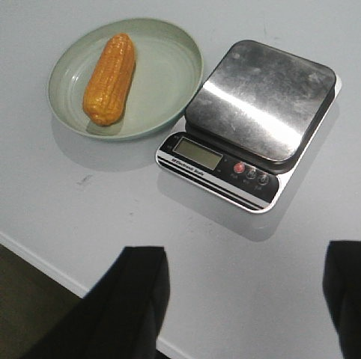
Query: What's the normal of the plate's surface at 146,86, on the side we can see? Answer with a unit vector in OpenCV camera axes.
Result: (-0.19, -0.45, -0.87)
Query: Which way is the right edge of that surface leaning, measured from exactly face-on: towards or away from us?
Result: towards us
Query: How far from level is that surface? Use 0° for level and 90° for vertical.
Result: 1 deg
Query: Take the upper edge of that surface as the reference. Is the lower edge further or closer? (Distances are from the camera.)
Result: closer
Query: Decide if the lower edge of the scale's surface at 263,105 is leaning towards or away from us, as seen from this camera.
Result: towards us
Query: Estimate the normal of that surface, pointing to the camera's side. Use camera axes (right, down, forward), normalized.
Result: (-0.22, -0.45, -0.87)
